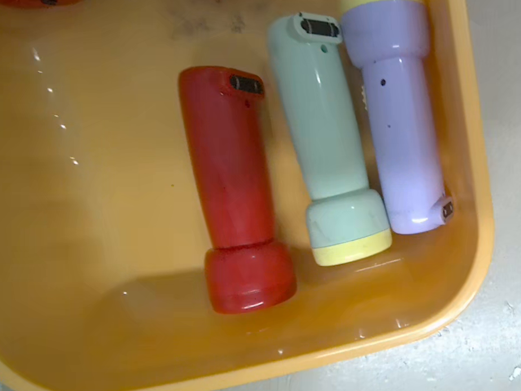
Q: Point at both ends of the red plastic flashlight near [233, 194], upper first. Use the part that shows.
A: [211, 66] and [253, 310]
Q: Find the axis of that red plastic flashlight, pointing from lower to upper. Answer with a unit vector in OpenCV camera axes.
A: (-0.12, -0.99, 0.01)
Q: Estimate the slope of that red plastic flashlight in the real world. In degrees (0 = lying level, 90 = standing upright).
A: 1 degree.
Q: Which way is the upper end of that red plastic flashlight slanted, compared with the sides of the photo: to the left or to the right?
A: Left.
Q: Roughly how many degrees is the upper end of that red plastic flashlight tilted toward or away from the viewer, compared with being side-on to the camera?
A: 1 degree away.
